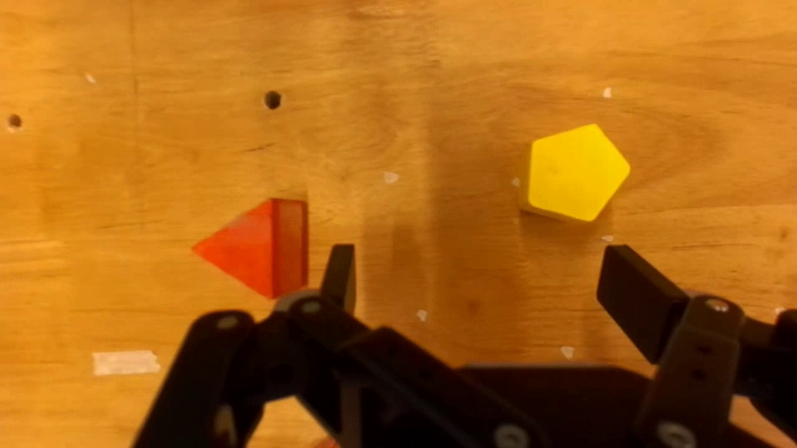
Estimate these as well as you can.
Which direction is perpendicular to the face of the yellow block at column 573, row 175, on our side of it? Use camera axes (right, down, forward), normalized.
[-0.12, 0.02, -0.99]

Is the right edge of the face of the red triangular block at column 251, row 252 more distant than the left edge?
No

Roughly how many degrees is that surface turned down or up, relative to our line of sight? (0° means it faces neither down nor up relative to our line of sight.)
Down by 4 deg

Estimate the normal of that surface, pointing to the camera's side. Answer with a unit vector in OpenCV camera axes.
[-0.16, 0.01, -0.99]

